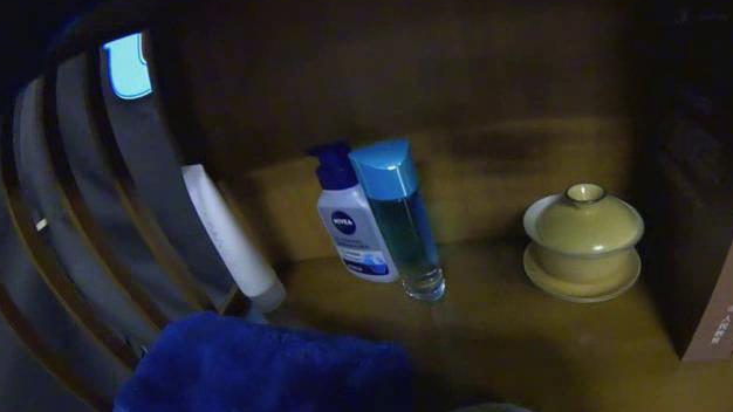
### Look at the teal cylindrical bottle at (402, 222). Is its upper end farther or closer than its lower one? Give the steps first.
Ends: upper (376, 143); lower (431, 301)
Axis, lower to upper (right, down, forward): [-0.30, -0.81, -0.50]
Result: Closer.

